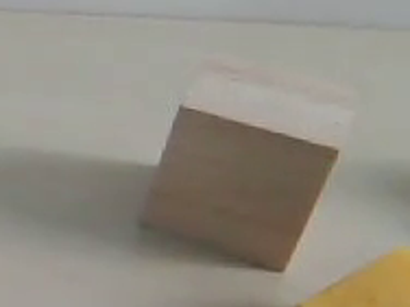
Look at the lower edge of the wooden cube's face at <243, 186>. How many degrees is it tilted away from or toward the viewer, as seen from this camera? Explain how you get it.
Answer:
Normal (right, down, forward): x=-0.22, y=0.41, z=-0.89
Result: away by 26 degrees
